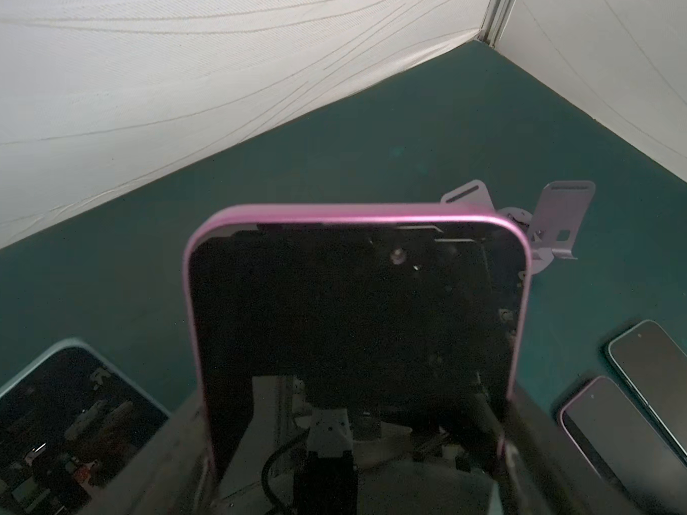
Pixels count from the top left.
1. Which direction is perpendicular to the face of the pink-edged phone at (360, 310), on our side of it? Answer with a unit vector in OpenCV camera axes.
x=0.02, y=0.39, z=-0.92
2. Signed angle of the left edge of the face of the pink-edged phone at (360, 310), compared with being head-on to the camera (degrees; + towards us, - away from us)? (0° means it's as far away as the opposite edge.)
5
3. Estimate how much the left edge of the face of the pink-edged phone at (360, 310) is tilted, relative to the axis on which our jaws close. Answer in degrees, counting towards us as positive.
2
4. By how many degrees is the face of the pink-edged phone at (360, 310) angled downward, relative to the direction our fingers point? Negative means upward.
-13
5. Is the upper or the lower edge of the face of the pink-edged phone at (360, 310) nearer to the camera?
upper
